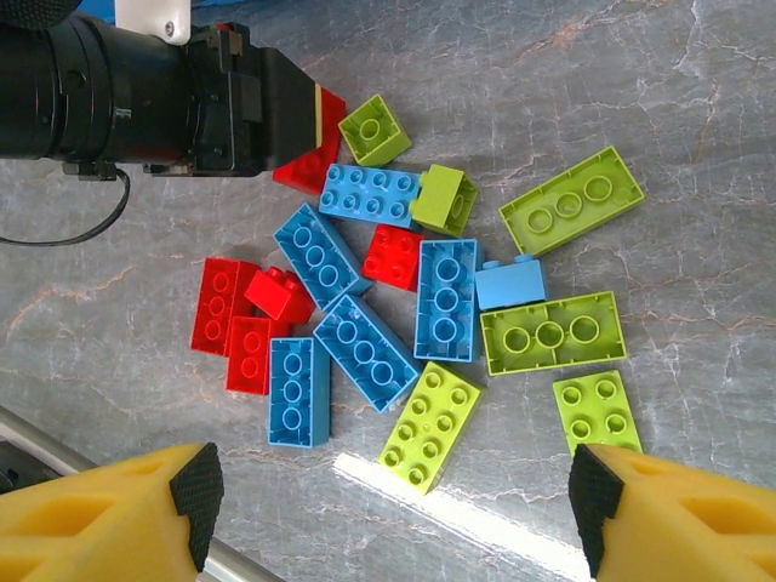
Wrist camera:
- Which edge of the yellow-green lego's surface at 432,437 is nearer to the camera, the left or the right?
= the right edge
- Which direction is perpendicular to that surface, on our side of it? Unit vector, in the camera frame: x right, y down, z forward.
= (-0.42, -0.09, -0.91)
